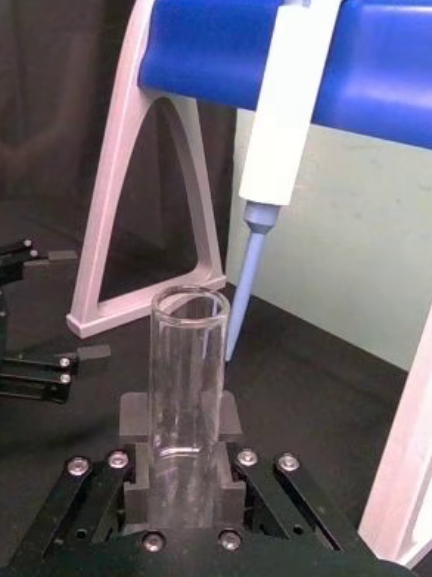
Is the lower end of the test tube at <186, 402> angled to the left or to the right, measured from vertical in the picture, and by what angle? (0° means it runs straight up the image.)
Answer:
to the left by 4 degrees
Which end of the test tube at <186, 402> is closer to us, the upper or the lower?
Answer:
the upper end
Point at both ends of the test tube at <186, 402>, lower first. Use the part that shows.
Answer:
<176, 530> and <194, 286>
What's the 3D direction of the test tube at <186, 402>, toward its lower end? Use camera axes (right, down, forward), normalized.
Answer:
(-0.08, 0.94, 0.34)
